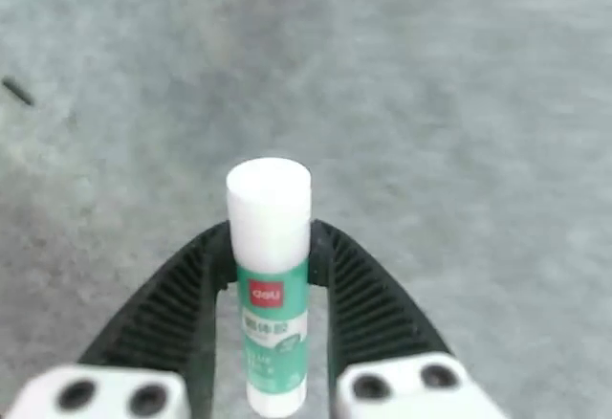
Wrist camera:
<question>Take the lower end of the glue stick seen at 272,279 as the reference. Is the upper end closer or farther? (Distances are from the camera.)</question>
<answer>Closer</answer>
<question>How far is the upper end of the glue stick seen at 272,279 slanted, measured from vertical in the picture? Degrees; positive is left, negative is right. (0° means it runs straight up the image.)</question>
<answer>3</answer>
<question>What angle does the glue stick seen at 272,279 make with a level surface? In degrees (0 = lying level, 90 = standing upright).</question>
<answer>4 degrees</answer>
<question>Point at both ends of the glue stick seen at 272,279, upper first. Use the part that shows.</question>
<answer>266,158 and 278,417</answer>
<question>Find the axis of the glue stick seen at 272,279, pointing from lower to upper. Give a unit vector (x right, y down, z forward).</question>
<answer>x=-0.01, y=-0.89, z=-0.45</answer>
